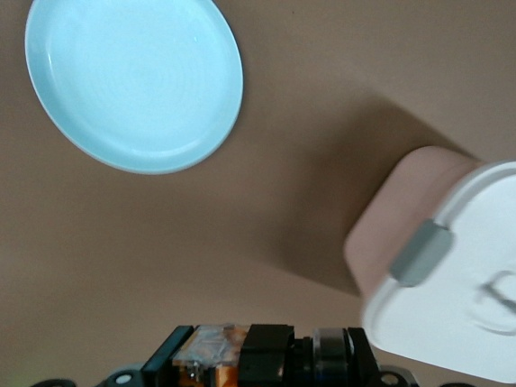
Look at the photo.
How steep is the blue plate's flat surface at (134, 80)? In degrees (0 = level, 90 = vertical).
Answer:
0°.
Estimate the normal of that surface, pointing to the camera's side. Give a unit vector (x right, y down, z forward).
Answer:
(0.13, 0.40, -0.91)
